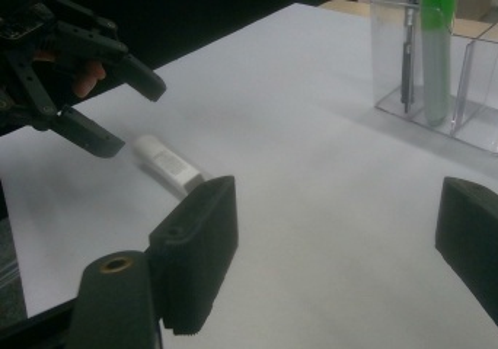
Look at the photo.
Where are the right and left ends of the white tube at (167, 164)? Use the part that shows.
(196, 188) and (136, 139)

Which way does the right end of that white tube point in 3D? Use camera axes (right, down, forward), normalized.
x=0.64, y=0.43, z=-0.64

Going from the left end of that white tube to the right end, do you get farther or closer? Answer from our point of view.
closer

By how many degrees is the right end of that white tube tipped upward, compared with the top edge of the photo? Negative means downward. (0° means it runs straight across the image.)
-39

